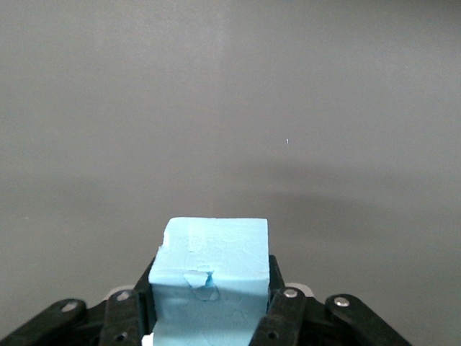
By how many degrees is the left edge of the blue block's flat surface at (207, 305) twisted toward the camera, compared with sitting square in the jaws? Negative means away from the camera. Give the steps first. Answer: Normal (right, down, forward): (-0.05, 0.32, -0.95)
Line between the fingertips: (1.00, -0.02, -0.01)
Result: -2
